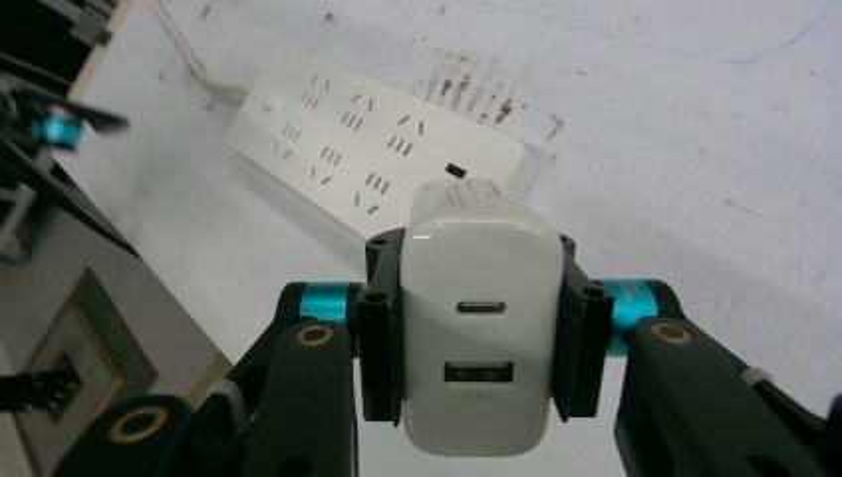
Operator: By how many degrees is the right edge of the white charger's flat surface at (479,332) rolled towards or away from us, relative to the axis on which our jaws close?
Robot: 1° towards us.
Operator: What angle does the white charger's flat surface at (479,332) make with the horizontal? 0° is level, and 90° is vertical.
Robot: 38°.
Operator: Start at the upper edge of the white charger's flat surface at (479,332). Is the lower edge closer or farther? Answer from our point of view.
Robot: Farther.
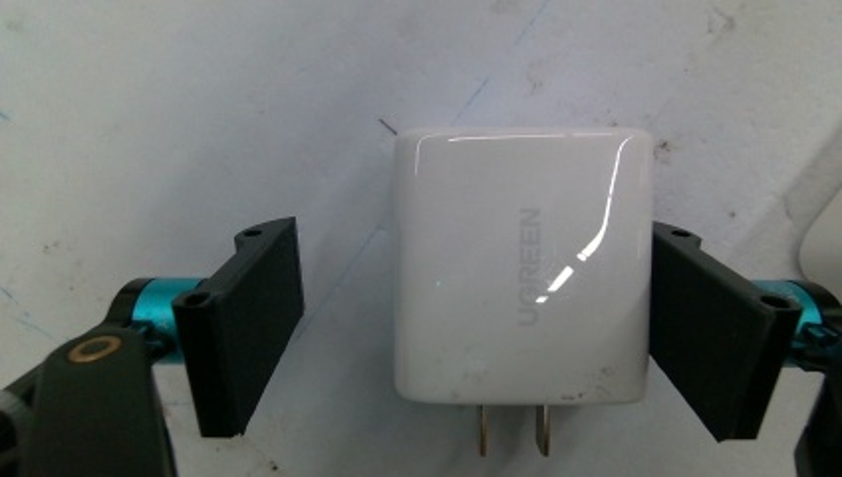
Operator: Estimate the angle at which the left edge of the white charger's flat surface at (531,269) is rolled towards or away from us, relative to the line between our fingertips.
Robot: 2° away from us.
